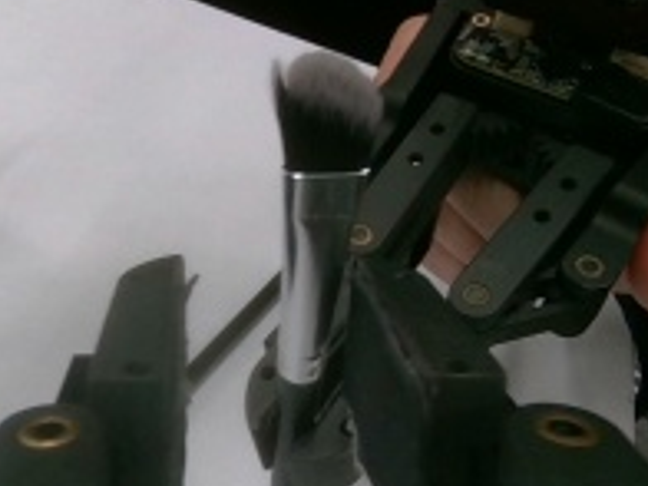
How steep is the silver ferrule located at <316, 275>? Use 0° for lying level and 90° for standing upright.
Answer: 77 deg.
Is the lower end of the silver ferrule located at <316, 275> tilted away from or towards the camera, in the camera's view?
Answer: Away from the camera.
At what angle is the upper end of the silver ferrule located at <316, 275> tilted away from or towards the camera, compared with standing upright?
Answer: 2 deg towards the camera.
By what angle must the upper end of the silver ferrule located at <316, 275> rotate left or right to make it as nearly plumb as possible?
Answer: Turn it 12 deg right.
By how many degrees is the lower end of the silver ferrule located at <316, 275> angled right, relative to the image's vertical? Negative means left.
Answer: -7
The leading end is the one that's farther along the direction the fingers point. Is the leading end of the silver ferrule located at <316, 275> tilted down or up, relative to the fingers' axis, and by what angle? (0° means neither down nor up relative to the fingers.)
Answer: 65 deg down.
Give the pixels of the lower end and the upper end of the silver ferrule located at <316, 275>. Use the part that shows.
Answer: <303, 383> and <328, 166>
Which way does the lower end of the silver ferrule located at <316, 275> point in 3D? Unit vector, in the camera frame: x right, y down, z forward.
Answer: [-0.09, 0.76, 0.64]
